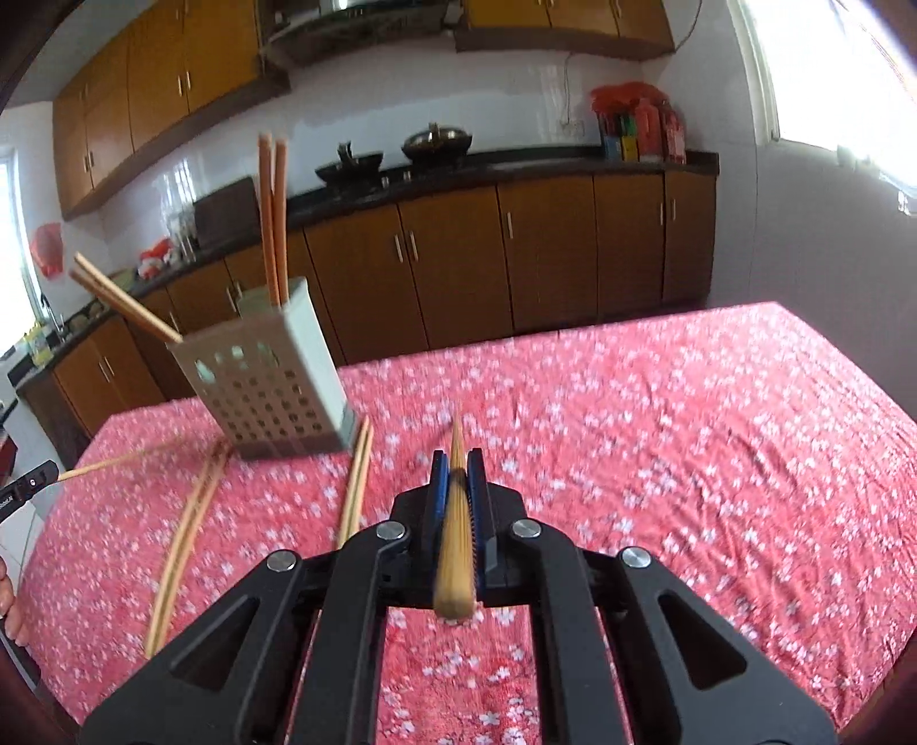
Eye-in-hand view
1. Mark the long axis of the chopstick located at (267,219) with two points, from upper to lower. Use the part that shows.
(267,133) and (275,306)
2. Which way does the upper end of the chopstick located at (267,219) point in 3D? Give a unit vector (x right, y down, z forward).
[0.25, -0.61, -0.75]
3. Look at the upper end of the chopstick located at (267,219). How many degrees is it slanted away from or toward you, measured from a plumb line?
toward me by 27 degrees
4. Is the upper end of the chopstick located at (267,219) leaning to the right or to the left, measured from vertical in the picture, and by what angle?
to the left by 3 degrees
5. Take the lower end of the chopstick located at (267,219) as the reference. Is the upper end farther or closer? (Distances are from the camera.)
closer
